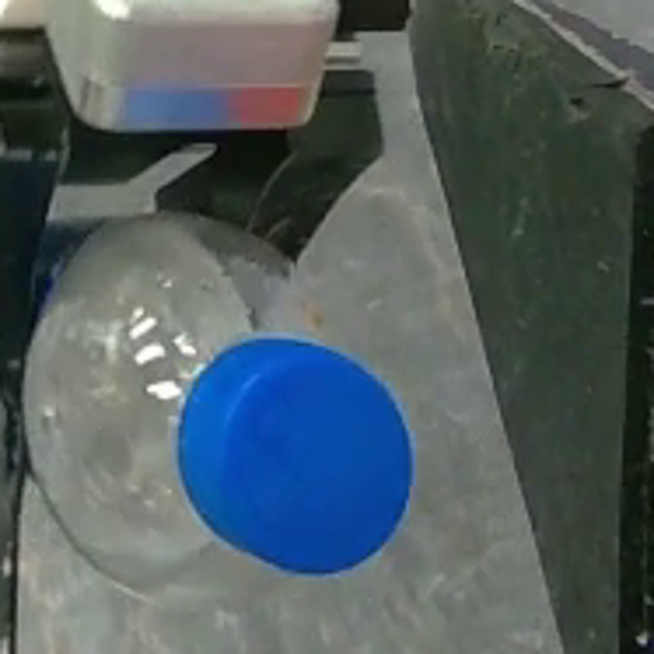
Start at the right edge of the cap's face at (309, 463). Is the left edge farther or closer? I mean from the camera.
closer
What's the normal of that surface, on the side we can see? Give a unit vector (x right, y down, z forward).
(0.33, 0.01, -0.94)
